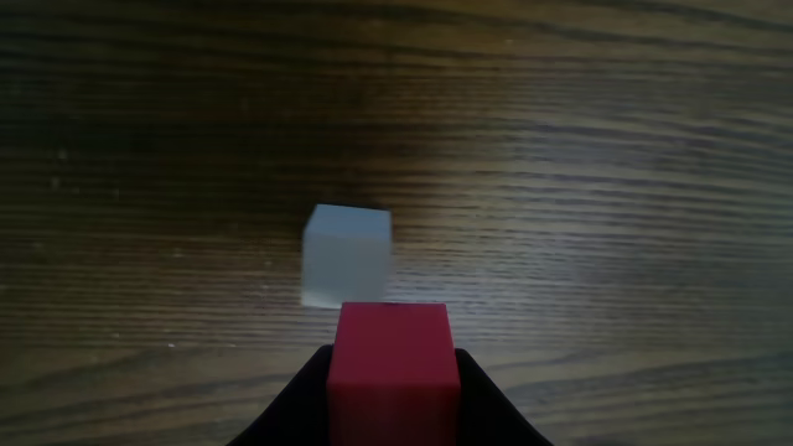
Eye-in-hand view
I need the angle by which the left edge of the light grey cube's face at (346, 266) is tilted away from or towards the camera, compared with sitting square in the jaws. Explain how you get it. Normal (right, down, forward): (0.04, 0.26, -0.96)
Line between the fingertips: (1.00, 0.01, -0.04)
Result: 5 degrees towards
